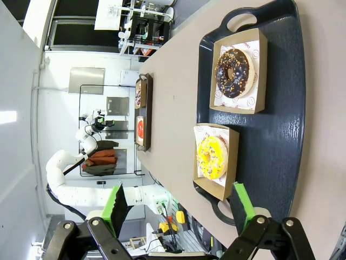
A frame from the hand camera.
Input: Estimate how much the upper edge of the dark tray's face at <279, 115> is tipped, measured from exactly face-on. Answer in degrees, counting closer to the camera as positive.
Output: -4
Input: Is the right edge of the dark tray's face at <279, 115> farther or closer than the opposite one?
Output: Closer.
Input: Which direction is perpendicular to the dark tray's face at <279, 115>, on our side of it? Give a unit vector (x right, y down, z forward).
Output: (-0.91, 0.00, -0.41)
